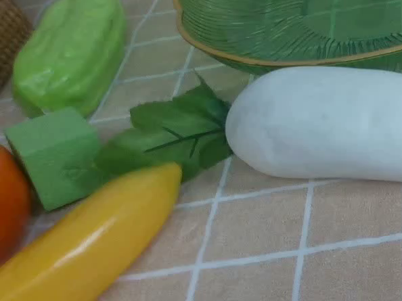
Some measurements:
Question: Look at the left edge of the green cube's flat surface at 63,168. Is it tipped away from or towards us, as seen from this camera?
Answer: towards

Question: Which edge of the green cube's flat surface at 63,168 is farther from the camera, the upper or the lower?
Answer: the lower edge

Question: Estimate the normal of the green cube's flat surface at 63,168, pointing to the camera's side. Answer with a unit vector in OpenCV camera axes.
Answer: (0.32, 0.43, -0.85)

